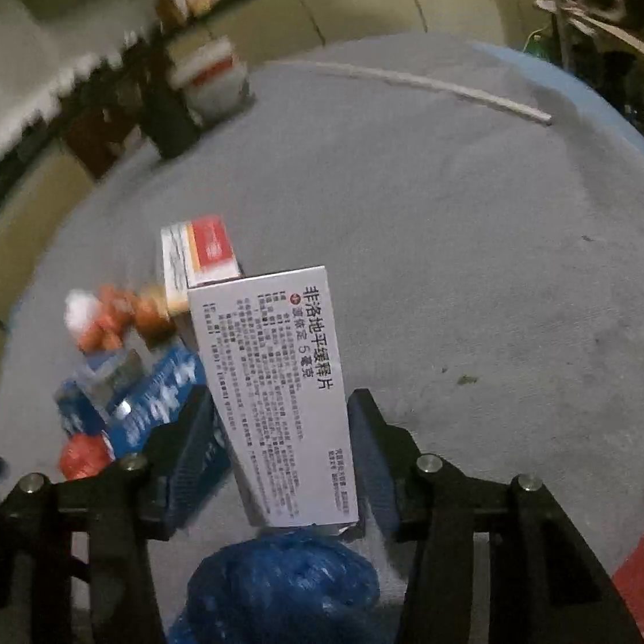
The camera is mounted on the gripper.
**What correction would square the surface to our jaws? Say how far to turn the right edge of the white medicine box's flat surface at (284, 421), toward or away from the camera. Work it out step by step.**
Normal (right, down, forward): (0.11, 0.14, -0.98)
Line between the fingertips: (0.99, 0.00, 0.13)
Result: turn it away from the camera by 1°

